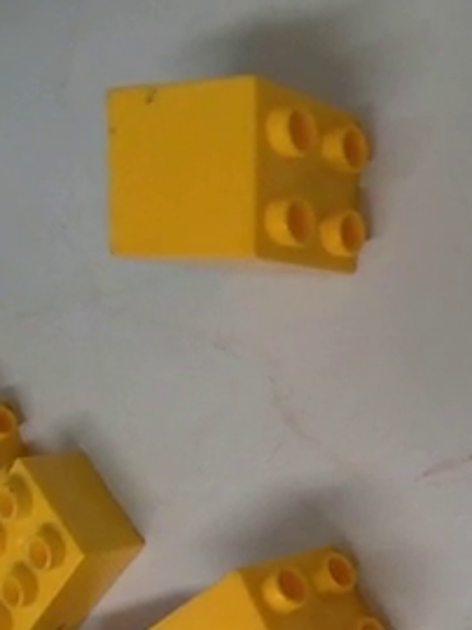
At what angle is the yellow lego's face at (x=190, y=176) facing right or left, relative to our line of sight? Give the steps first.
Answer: Normal (right, down, forward): [-0.68, -0.03, -0.73]
Result: left by 46°
